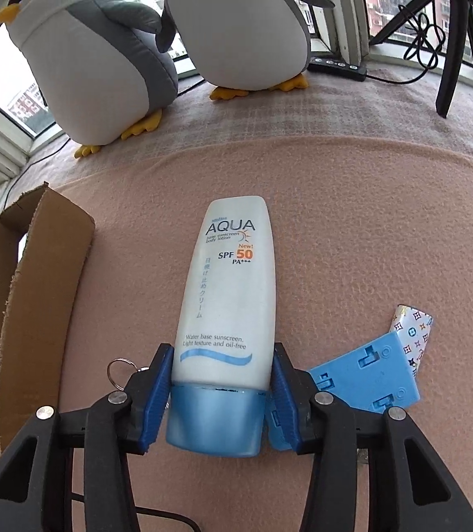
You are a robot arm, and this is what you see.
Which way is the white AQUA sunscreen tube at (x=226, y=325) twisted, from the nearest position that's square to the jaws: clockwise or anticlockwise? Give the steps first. Ends: upper (x=240, y=194); lower (x=209, y=454)
Axis, lower to upper (right, down, forward): x=0.09, y=-0.86, z=0.51
Fingers: x=-0.06, y=-0.18, z=0.98
Result: clockwise
